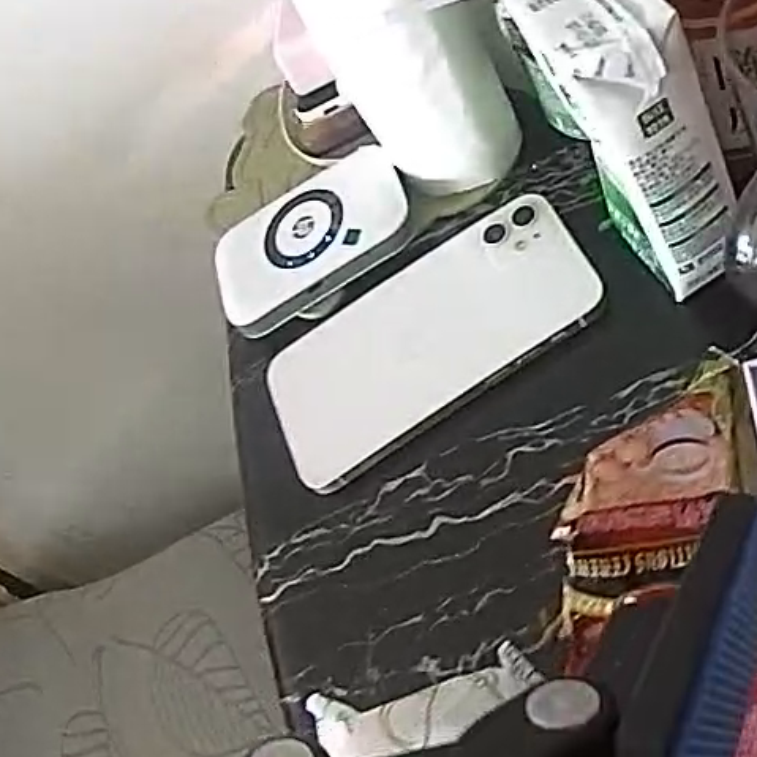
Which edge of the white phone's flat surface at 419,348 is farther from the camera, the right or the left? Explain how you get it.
Normal (right, down, forward): (-0.46, -0.44, -0.78)
Result: The left edge.
